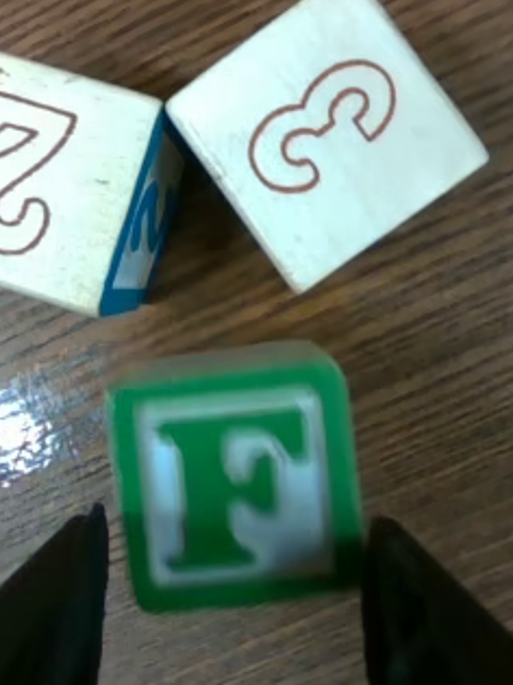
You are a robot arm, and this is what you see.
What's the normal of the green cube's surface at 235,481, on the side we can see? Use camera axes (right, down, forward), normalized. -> [-0.03, 0.10, -0.99]
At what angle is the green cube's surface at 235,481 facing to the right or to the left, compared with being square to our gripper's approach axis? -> left by 3°
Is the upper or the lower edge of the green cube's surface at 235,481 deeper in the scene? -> lower
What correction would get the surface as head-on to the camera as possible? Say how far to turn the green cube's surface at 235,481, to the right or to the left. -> turn it right by 3°
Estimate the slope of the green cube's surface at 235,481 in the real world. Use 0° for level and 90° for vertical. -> 2°
